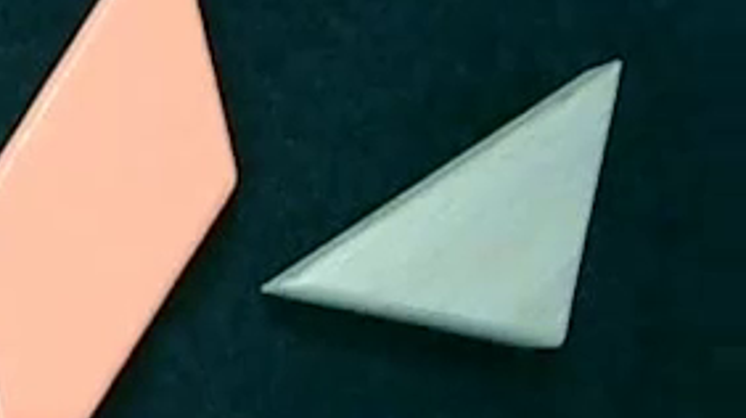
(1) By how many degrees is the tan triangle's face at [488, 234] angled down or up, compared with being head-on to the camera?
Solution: 8 degrees up
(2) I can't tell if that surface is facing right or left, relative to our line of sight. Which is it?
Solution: right
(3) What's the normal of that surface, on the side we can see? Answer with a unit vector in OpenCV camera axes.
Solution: (0.35, -0.15, -0.93)
